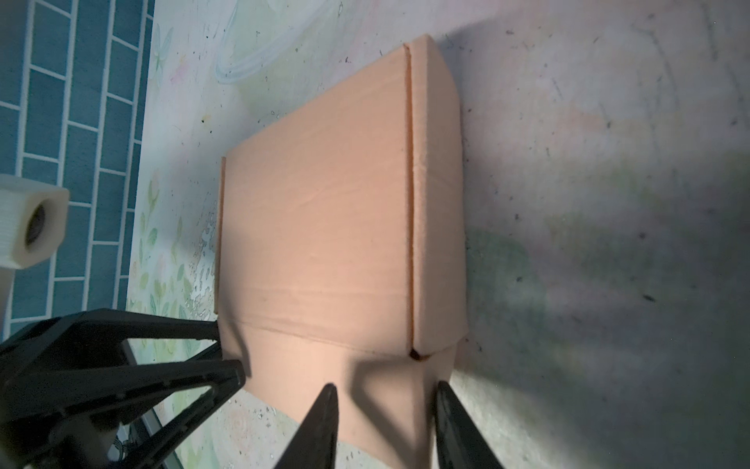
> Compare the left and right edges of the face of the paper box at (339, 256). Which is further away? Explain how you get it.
Normal (right, down, forward): x=-0.62, y=-0.09, z=-0.78
Result: The left edge
